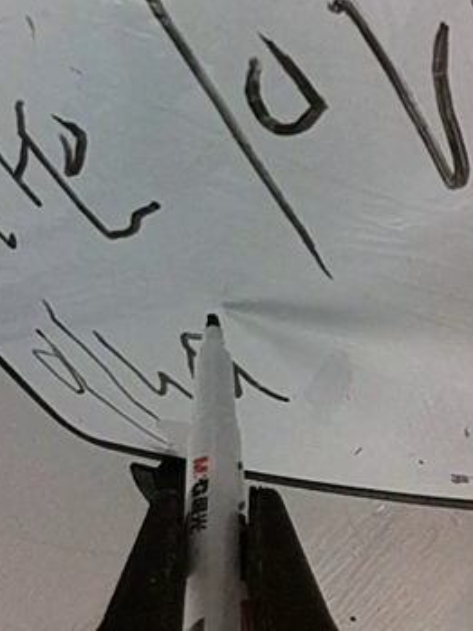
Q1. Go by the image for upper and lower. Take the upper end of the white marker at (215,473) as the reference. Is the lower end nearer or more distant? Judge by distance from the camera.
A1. nearer

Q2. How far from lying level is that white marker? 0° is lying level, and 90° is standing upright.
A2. 27 degrees

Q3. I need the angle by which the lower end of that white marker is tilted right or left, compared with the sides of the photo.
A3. 0 degrees

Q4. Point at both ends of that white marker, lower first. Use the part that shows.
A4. (214,630) and (216,316)

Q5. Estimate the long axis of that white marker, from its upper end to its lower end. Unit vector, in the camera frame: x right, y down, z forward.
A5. [0.02, 0.51, -0.86]

